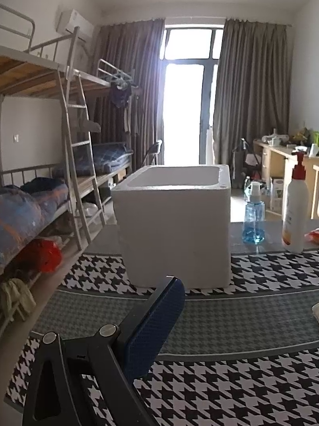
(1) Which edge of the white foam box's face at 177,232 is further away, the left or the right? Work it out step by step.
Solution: Normal (right, down, forward): x=-0.22, y=0.37, z=-0.90
Result: The left edge
